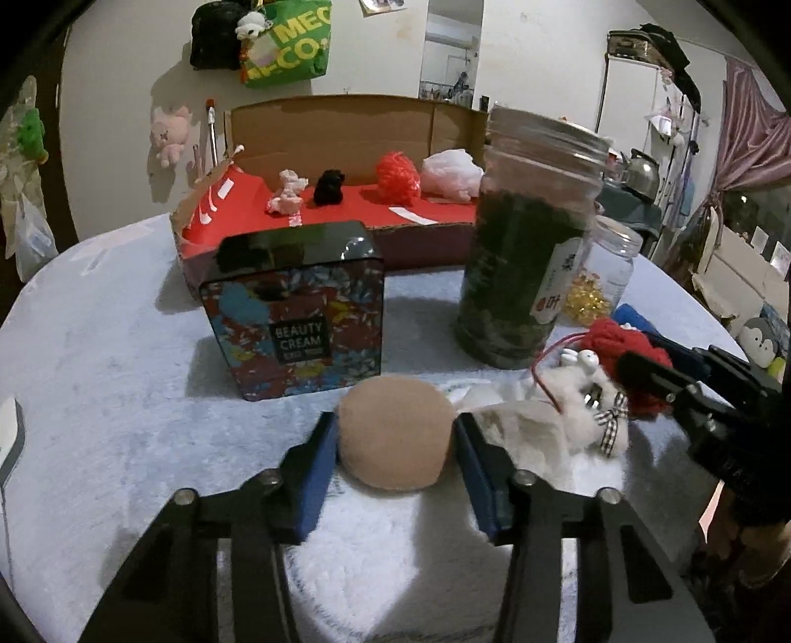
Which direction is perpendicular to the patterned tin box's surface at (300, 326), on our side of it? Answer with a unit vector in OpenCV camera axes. x=0.28, y=0.60, z=-0.75
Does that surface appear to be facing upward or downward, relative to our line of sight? down
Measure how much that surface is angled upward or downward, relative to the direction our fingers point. 27° down
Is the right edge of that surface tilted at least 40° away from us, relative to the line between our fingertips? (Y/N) N
